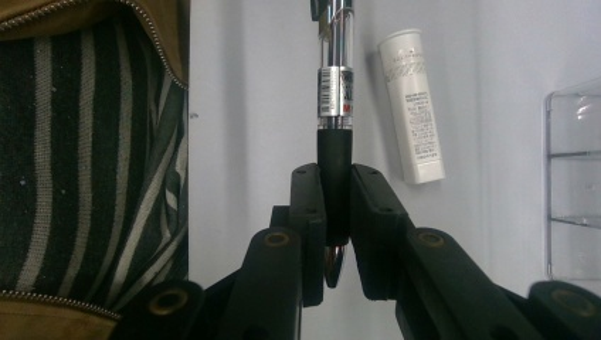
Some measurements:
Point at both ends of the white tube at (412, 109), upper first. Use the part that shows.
(397, 32) and (425, 182)
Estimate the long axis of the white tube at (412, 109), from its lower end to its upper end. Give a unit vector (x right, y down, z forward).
x=-0.21, y=-0.98, z=-0.07
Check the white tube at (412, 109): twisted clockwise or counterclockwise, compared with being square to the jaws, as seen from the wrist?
CCW
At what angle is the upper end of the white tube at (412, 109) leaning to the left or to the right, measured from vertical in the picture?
11° left
